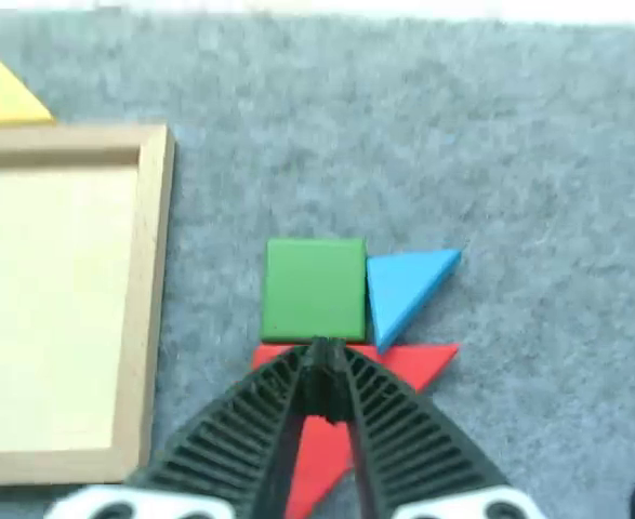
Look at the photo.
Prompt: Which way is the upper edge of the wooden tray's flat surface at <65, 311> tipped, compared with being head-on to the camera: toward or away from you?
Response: away

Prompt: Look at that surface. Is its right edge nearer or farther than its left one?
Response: nearer

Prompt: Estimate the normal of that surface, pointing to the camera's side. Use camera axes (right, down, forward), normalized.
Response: (-0.08, -0.24, -0.97)

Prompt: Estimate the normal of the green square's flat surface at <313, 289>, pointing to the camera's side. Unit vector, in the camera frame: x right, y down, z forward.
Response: (-0.09, -0.25, -0.96)

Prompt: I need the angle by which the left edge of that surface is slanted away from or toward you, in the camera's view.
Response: 6 degrees away

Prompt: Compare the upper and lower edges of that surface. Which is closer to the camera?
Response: lower

